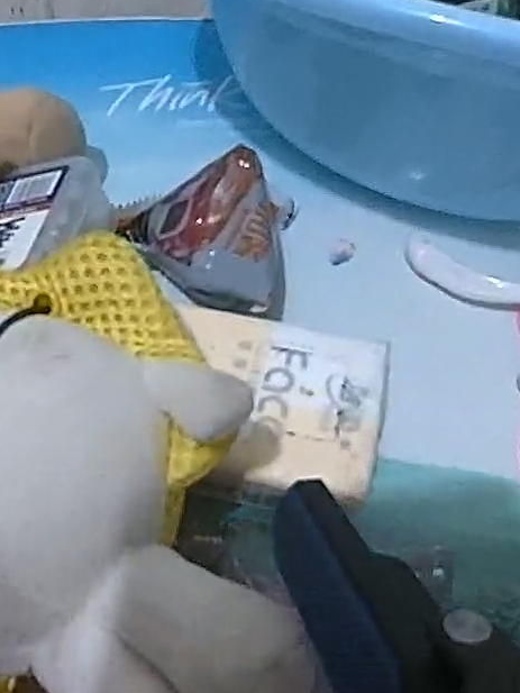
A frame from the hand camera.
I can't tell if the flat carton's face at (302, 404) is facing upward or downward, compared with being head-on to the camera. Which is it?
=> Up.
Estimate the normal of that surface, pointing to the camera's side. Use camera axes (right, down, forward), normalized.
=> [0.07, -0.58, -0.82]
